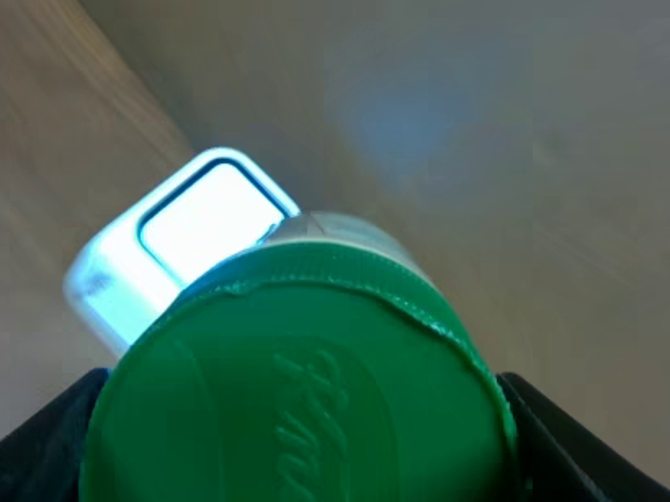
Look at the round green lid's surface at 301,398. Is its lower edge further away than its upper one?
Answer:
yes
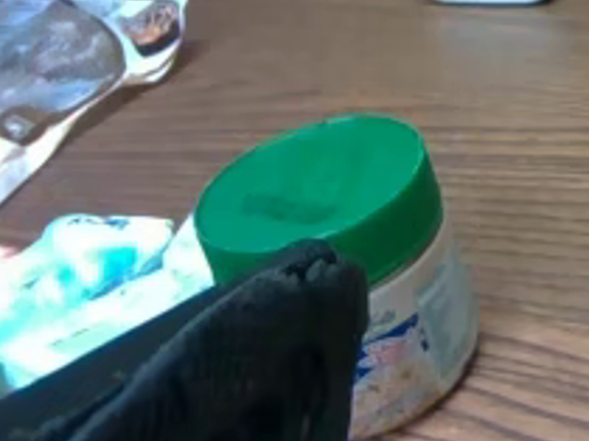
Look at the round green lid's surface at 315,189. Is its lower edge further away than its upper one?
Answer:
no
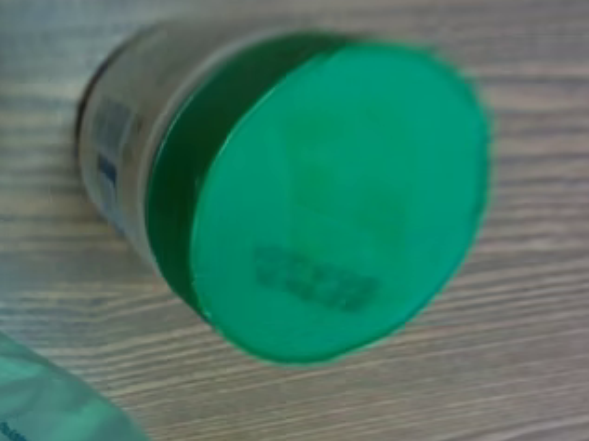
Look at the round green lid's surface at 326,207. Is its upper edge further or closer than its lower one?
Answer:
closer
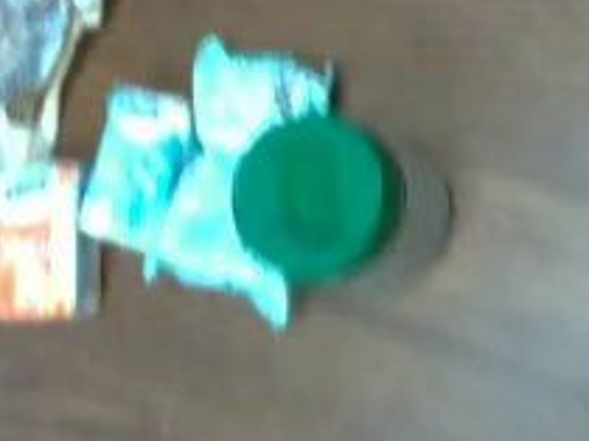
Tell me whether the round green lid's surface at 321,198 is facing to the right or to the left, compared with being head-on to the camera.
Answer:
left
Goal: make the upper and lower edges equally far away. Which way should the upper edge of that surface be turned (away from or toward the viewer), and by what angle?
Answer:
turn it 6 deg toward the viewer
